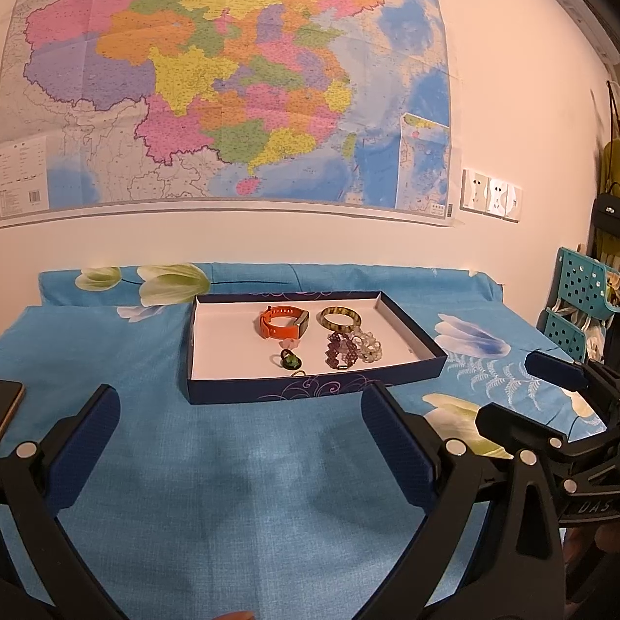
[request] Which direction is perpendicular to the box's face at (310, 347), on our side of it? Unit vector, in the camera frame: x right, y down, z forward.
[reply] (0.13, -0.87, -0.47)
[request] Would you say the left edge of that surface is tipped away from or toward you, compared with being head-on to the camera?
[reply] Toward me.
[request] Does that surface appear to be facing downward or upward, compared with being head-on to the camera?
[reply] Upward.
